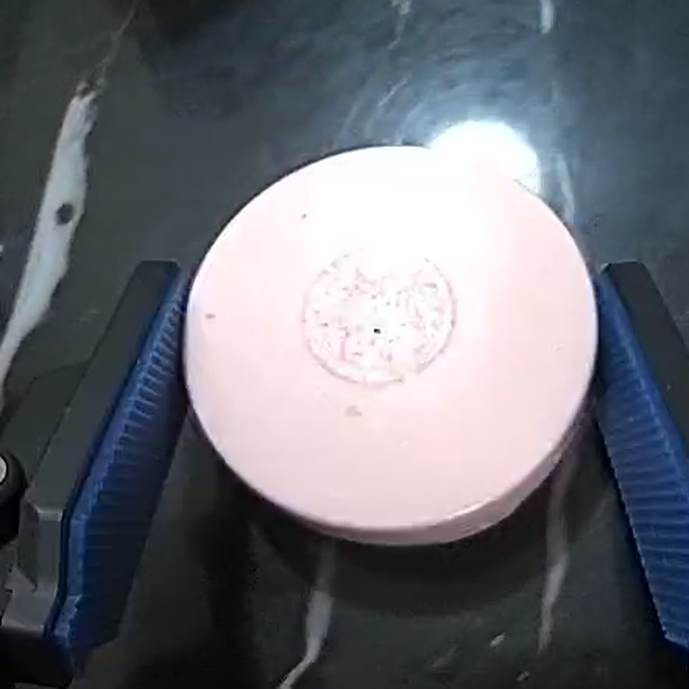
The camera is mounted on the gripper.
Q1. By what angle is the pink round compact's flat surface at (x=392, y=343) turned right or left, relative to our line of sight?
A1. Left by 7°

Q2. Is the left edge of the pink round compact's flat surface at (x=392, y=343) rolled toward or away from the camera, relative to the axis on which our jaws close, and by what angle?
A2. Away by 7°

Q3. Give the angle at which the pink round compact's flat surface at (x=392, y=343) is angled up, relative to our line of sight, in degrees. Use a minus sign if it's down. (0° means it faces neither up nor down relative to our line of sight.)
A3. 19

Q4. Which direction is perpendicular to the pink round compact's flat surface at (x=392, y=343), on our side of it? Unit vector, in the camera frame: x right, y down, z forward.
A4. x=-0.17, y=-0.32, z=-0.93

